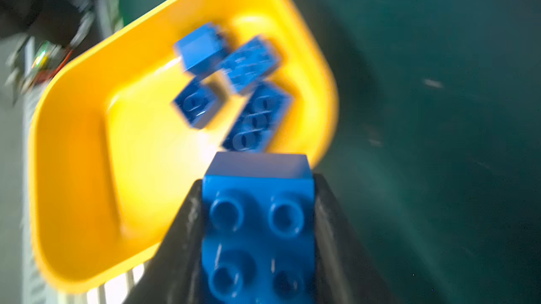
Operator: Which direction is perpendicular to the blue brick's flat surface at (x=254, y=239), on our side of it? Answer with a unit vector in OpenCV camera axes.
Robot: (0.06, 0.23, -0.97)
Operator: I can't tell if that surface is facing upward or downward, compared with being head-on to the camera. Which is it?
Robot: Down
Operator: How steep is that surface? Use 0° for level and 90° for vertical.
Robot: 23 degrees
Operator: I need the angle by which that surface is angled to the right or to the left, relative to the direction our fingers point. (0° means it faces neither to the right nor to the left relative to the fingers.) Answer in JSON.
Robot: {"direction": "left", "degrees": 2}
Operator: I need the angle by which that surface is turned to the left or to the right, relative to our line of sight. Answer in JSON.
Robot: {"direction": "none", "degrees": 0}
